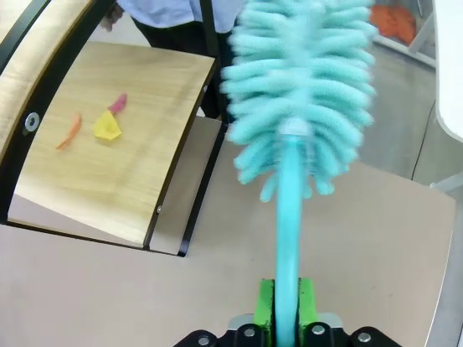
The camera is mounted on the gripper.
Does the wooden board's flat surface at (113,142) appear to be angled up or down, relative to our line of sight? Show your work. Normal (right, down, forward): x=-0.06, y=-0.29, z=-0.95
Result: Up
